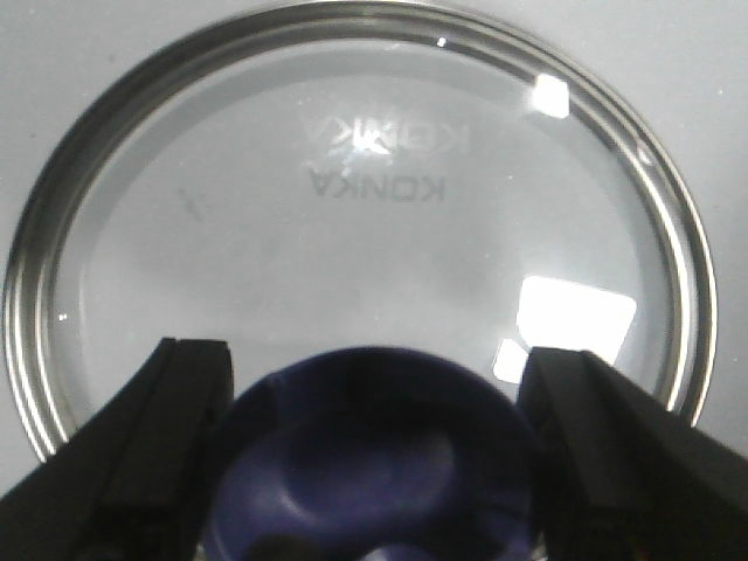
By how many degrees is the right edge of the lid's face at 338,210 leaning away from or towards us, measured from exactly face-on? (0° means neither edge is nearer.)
towards us by 4°
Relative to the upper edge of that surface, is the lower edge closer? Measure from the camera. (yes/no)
no
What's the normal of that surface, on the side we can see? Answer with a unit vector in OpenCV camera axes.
[0.00, 0.32, -0.95]
